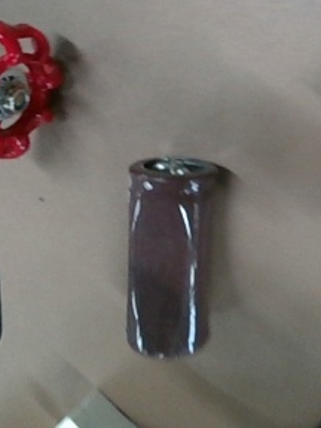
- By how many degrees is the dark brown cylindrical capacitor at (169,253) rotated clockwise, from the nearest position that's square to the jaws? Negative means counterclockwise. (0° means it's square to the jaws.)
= 3
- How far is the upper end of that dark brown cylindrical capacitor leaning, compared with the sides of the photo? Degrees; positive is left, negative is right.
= -2
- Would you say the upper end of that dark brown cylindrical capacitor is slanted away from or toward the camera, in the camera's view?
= Toward.
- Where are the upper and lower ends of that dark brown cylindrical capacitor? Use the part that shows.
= (172,157) and (166,357)
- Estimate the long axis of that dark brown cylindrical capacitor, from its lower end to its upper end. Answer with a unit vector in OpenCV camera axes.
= x=0.03, y=-0.97, z=-0.25
